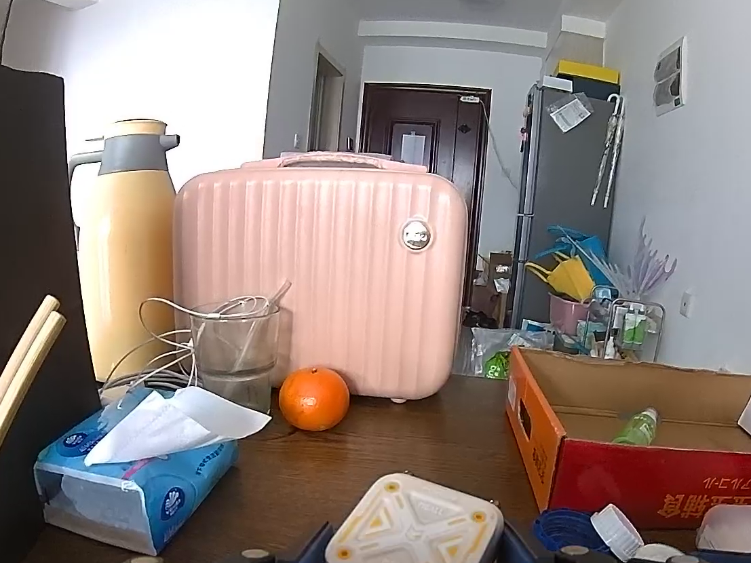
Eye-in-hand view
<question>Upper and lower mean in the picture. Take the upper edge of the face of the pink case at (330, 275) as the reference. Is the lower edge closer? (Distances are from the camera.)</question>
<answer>No.</answer>
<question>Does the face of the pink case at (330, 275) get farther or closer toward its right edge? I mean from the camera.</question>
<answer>Closer.</answer>
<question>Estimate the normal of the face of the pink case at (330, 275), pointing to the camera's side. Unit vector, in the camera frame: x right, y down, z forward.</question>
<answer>x=-0.11, y=0.16, z=-0.98</answer>
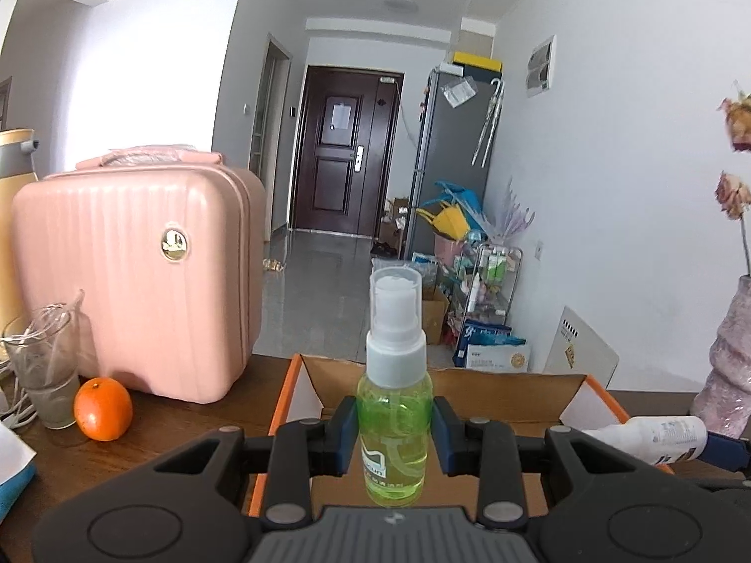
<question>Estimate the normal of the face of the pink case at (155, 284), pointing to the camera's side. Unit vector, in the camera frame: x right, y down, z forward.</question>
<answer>x=0.03, y=0.34, z=-0.94</answer>
